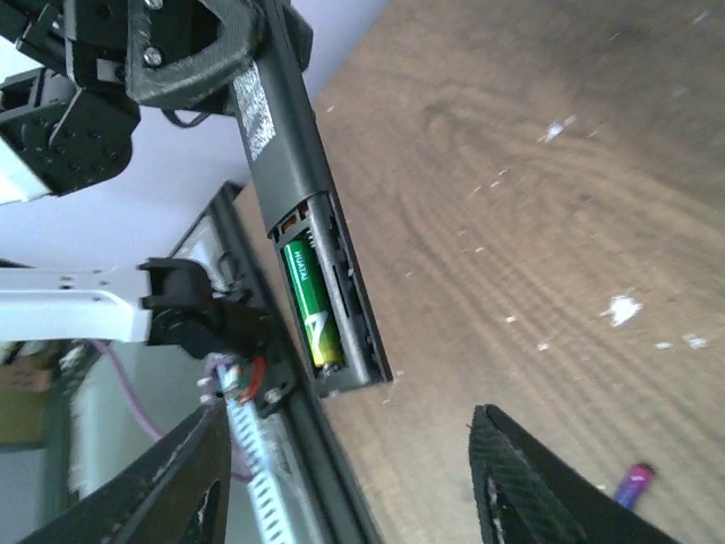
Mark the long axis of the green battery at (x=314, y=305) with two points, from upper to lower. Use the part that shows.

(x=294, y=240) and (x=333, y=371)

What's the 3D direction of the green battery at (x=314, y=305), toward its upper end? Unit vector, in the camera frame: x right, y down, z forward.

x=-0.31, y=-0.92, z=0.25

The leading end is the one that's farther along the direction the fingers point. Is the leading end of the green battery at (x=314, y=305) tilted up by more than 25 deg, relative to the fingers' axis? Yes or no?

yes

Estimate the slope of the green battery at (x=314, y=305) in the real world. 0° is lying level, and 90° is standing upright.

17 deg

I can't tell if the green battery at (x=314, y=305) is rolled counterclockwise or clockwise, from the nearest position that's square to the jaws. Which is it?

counterclockwise

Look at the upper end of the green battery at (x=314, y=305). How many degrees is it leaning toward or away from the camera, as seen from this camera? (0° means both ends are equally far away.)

away by 12 deg

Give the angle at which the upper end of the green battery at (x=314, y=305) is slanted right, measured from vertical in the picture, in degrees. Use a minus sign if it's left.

-17

